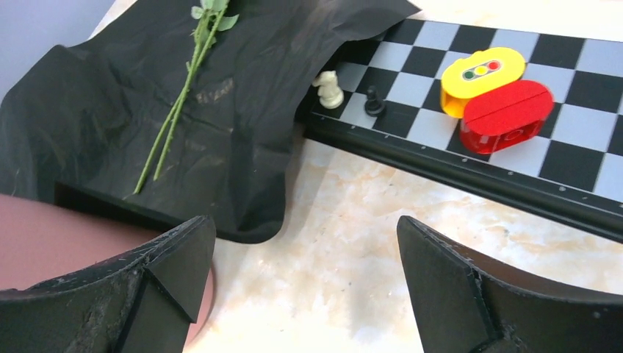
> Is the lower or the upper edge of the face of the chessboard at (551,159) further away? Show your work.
Normal (right, down, forward): x=-0.32, y=-0.38, z=-0.87
Result: upper
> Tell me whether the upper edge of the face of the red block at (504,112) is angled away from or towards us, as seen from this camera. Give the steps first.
Normal (right, down, forward): x=-0.30, y=-0.33, z=-0.90
Result: away
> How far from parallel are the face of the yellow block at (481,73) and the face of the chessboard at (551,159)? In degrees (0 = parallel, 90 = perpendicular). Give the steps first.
Normal (right, down, forward): x=-0.32, y=-0.39, z=-0.87
Other normal: x=-0.32, y=-0.38, z=-0.87
Result: 0 deg
